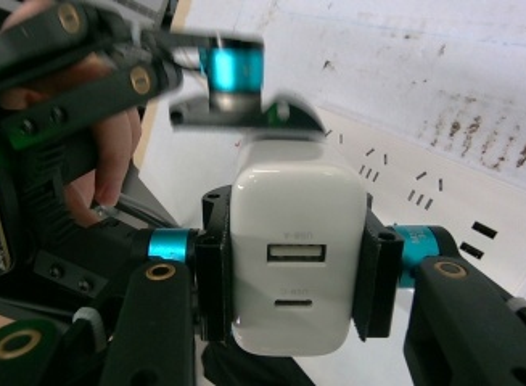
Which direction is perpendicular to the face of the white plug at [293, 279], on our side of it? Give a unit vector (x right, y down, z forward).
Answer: (0.02, 0.29, -0.96)
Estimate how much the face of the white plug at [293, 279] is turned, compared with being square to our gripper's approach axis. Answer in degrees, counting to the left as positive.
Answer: 2
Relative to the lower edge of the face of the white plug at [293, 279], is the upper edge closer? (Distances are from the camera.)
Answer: Yep.
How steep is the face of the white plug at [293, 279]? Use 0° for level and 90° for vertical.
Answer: 50 degrees.
